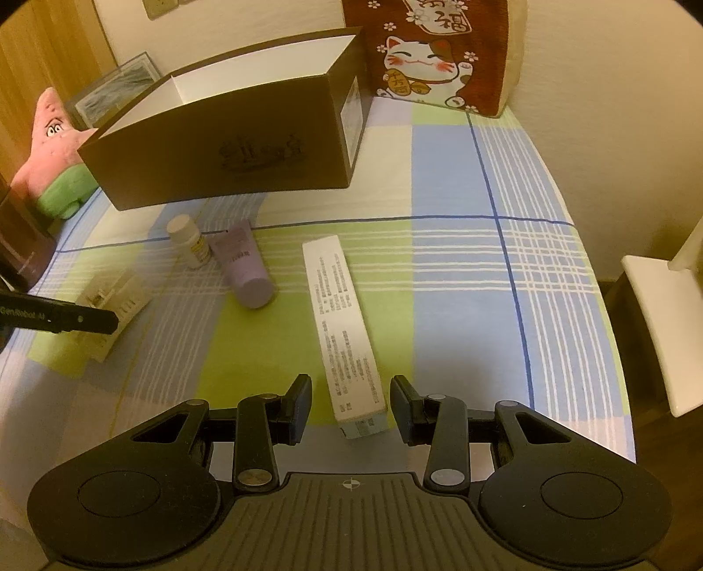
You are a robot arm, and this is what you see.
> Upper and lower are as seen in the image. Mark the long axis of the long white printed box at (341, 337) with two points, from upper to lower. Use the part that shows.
(318, 239) and (366, 435)
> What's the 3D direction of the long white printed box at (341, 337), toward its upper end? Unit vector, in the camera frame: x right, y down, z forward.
[-0.22, -0.76, 0.61]
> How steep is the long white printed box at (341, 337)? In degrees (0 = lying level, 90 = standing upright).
1°
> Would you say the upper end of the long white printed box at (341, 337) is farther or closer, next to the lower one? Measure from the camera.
Farther
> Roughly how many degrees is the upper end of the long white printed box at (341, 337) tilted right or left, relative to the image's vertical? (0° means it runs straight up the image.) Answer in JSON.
{"direction": "left", "degrees": 14}
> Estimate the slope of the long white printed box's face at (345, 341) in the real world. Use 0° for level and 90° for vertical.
1°
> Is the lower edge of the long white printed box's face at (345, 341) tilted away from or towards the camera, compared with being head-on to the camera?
Towards
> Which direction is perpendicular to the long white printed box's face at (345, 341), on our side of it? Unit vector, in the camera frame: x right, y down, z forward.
[-0.13, -0.60, -0.79]
